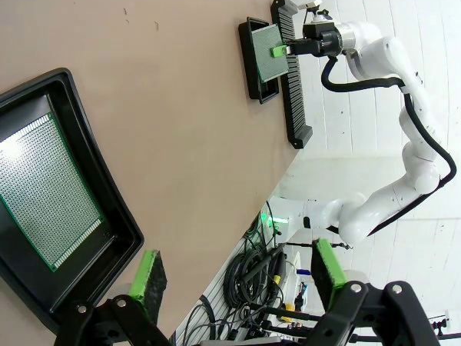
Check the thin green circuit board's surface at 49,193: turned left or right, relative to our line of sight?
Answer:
right
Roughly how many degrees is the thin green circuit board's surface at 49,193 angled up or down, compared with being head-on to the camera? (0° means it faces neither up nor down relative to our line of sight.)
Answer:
down by 4 deg
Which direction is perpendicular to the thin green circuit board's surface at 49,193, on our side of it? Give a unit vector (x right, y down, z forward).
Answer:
(0.89, 0.01, -0.46)
